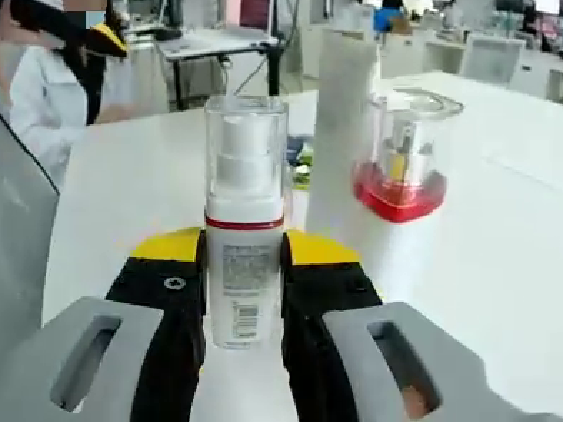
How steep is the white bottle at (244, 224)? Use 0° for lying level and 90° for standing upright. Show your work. Ends: upper (245, 97); lower (243, 348)
Axis, lower to upper (right, down, forward): [0.05, -0.87, -0.50]
Up: [0.02, -0.79, -0.61]
Result: 82°
